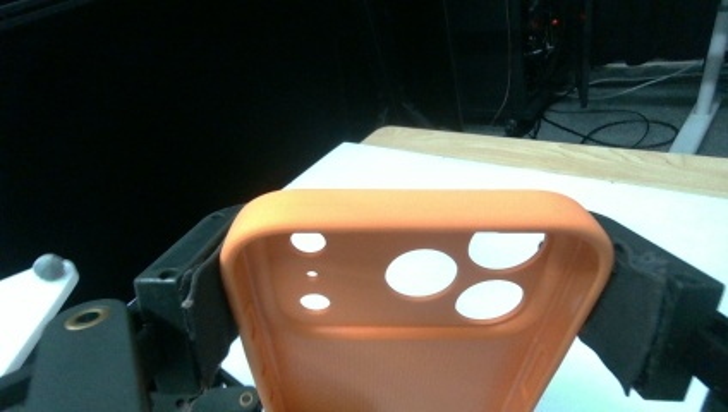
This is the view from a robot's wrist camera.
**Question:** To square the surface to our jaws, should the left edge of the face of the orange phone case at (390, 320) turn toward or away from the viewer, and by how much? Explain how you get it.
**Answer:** Normal (right, down, forward): (-0.03, 0.53, -0.85)
Line between the fingertips: (1.00, 0.01, 0.01)
Result: turn it toward the viewer by 2°

